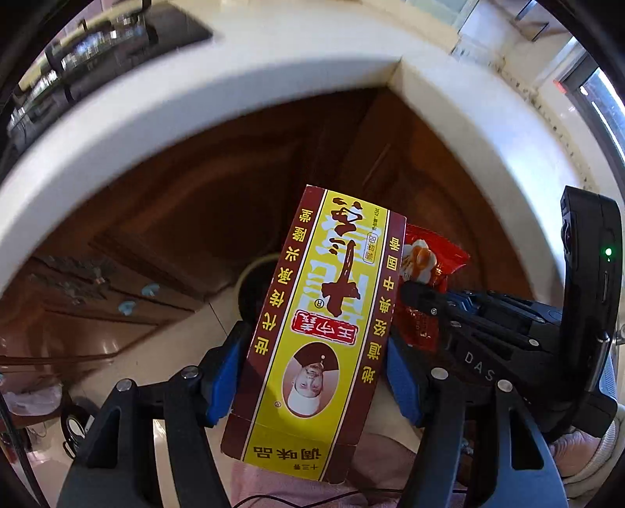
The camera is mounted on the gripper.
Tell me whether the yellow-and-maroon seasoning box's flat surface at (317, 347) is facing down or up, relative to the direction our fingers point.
up
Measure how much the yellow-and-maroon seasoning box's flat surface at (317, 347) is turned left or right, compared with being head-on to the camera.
6° right
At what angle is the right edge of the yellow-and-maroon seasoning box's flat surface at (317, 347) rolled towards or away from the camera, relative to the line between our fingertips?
3° away
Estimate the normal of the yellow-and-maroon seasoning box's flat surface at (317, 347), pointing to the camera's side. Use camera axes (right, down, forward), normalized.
(0.08, -0.37, -0.93)
